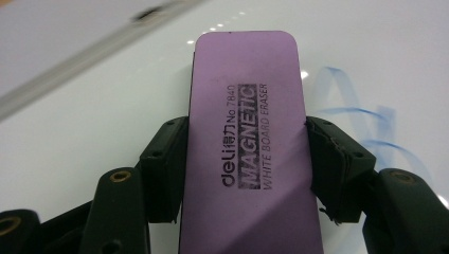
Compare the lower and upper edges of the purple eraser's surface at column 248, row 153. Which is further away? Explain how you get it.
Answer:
Normal (right, down, forward): (-0.03, -0.35, -0.93)
Result: the upper edge
